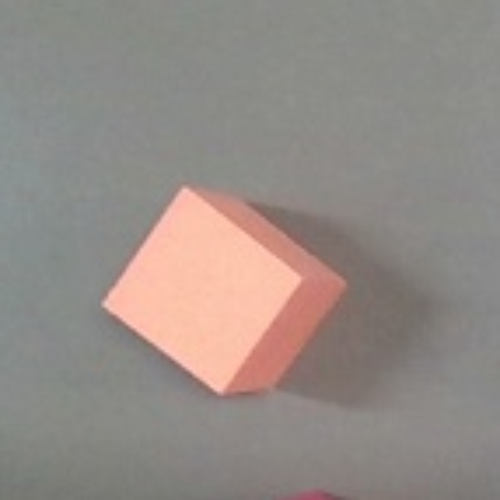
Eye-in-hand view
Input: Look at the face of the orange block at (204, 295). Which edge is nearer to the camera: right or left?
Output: Right.
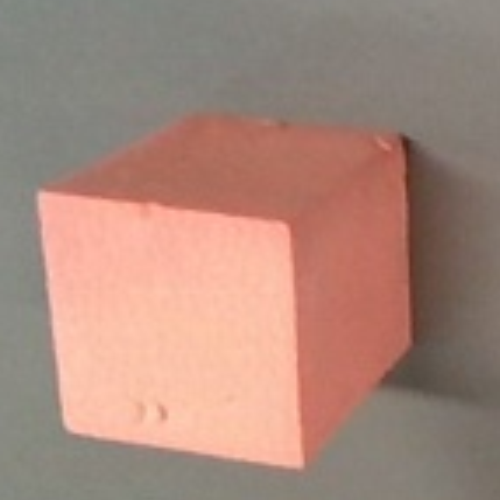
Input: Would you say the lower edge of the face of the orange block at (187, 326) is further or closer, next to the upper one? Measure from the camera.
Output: Further.
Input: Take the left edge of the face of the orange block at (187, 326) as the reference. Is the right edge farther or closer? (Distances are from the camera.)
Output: Closer.
